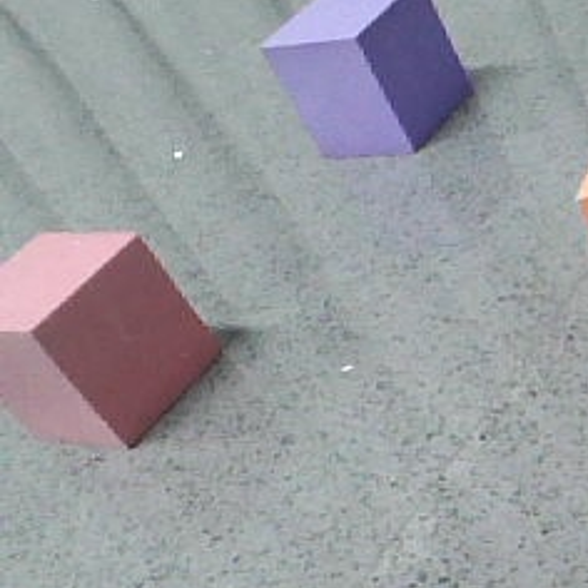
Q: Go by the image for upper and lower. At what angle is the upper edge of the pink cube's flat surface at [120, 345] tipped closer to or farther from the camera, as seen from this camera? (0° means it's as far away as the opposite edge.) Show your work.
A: Normal (right, down, forward): (0.65, 0.03, -0.76)
Result: 3 degrees closer to the camera.
